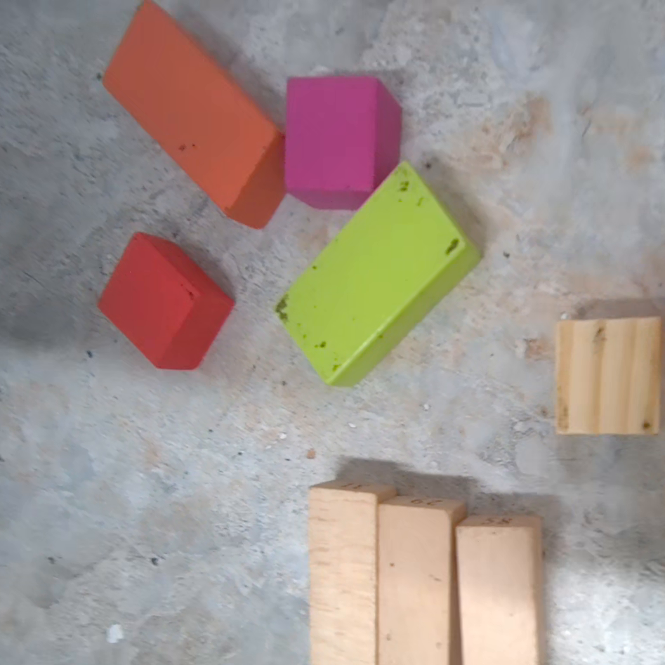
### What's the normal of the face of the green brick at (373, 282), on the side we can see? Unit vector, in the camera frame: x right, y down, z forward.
(-0.57, -0.09, -0.82)

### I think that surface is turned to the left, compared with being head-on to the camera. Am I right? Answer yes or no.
Yes.

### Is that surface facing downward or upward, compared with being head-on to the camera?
Upward.

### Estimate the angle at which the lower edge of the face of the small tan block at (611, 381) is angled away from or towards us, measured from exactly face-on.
Towards us by 2°.

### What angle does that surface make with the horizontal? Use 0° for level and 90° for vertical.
1°.

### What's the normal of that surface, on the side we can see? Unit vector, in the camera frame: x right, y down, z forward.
(-0.58, -0.09, -0.81)

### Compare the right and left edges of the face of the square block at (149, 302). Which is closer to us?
The right edge.

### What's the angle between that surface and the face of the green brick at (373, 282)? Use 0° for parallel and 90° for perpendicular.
1°.

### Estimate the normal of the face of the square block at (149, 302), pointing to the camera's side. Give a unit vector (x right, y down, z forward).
(-0.57, -0.10, -0.82)

